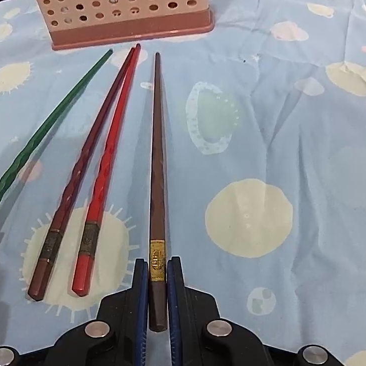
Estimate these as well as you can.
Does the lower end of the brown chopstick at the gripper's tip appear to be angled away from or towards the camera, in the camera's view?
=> Towards
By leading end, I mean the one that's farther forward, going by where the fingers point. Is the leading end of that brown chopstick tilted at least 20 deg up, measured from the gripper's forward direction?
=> Yes
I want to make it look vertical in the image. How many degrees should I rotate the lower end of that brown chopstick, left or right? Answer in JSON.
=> {"turn": "none", "degrees": 0}
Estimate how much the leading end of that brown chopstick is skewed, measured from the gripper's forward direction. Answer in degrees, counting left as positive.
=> 0
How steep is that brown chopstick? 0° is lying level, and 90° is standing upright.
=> 10 deg
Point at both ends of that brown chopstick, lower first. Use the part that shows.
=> (158, 332) and (158, 53)
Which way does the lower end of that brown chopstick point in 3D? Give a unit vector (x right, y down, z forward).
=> [0.06, 0.68, -0.73]
